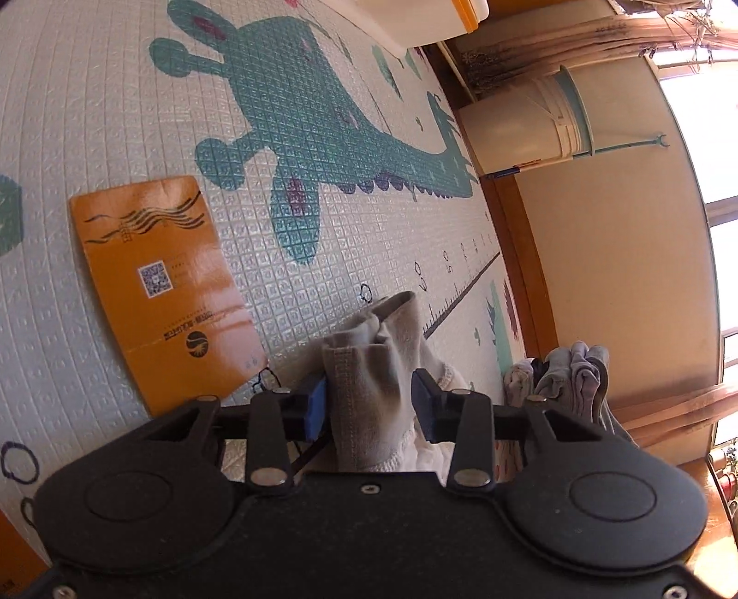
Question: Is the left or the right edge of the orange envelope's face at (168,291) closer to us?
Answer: left

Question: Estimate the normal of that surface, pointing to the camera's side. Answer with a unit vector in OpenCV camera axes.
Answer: [0.84, -0.22, -0.50]

